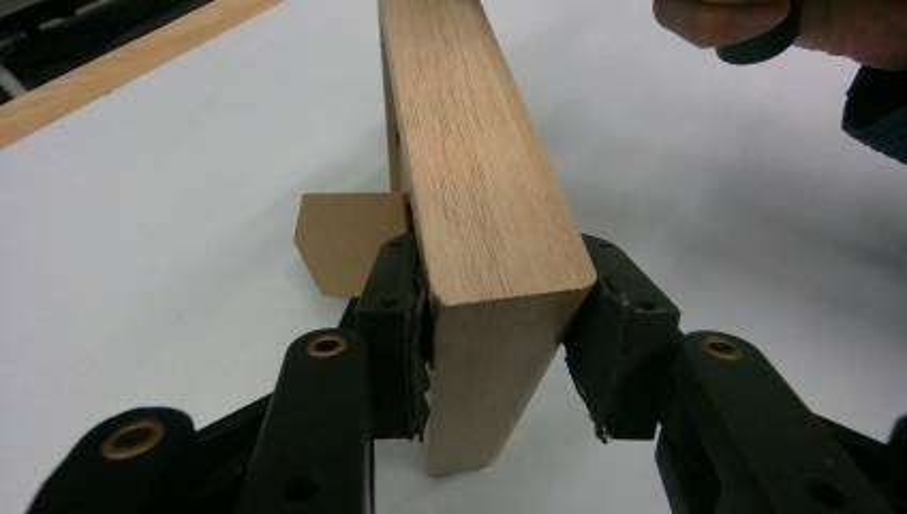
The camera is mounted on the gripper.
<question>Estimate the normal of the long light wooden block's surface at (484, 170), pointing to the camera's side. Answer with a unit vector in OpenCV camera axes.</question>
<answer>(0.08, -0.58, -0.81)</answer>
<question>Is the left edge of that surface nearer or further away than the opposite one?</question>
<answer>Nearer.</answer>
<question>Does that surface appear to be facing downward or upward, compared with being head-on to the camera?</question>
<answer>Up.</answer>
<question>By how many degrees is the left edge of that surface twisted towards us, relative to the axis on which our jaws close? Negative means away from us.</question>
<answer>4</answer>
